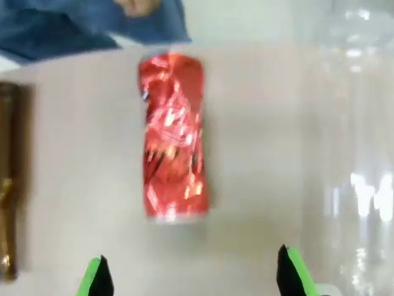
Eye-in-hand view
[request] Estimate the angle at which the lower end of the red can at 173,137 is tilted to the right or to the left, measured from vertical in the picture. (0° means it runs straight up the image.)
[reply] 0°
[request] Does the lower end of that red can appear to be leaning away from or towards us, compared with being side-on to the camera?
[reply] Towards us
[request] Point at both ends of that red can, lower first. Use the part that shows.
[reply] 174,221 and 173,52
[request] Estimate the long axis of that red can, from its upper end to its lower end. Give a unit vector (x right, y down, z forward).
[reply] [0.01, 1.00, -0.10]
